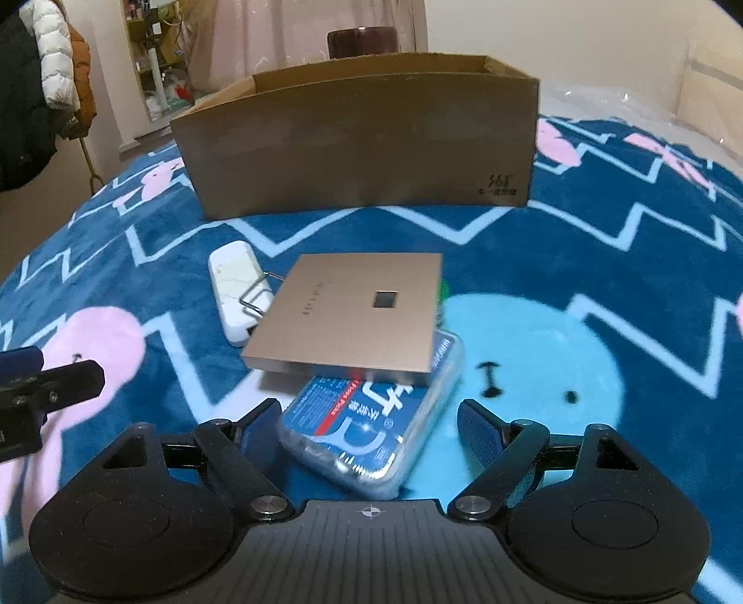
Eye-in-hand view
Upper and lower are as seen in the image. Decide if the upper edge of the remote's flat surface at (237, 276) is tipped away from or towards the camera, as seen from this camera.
Away.

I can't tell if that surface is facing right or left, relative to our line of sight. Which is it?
Left.

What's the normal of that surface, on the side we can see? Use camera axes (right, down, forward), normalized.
[-0.11, -0.71, -0.69]

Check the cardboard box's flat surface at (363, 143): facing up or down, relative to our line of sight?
Down.

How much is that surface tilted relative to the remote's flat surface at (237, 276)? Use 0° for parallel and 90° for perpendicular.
89°.

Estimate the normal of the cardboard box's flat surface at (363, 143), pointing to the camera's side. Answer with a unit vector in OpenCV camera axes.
[-0.09, 0.72, -0.69]

